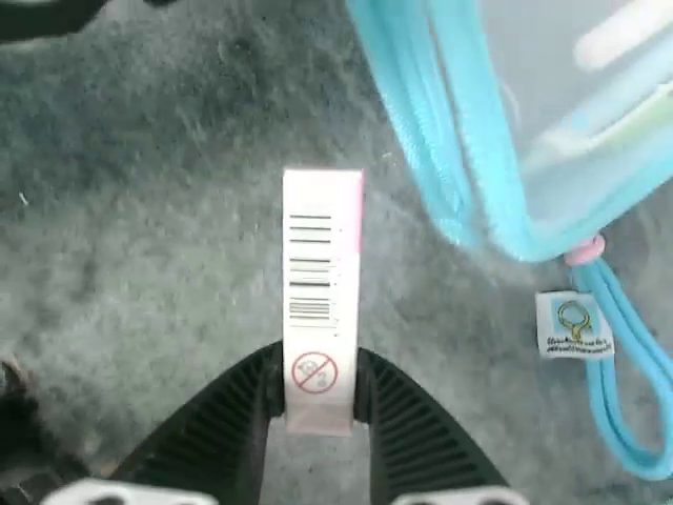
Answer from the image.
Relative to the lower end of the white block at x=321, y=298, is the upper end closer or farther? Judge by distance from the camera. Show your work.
Ends: upper x=323, y=168; lower x=318, y=436
Axis, lower to upper (right, down, forward): (0.03, -0.94, -0.35)
Result: Closer.

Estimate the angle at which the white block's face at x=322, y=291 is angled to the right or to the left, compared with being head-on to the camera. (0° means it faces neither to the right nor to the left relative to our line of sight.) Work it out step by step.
Normal (right, down, forward): (-0.03, 0.35, -0.94)
Result: To the left by 4°.

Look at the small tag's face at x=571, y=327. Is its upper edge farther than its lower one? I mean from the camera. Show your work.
Normal (right, down, forward): (0.02, 0.33, -0.94)
Result: No.

